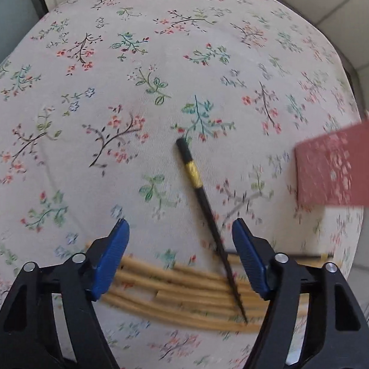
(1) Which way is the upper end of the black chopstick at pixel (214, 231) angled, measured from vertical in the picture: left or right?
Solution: Left
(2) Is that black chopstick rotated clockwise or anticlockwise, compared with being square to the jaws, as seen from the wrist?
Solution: Anticlockwise
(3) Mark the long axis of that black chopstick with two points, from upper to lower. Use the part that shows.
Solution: (179, 138) and (245, 323)
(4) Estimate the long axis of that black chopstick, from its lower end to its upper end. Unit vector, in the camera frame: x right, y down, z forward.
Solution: (-0.35, -0.94, -0.05)
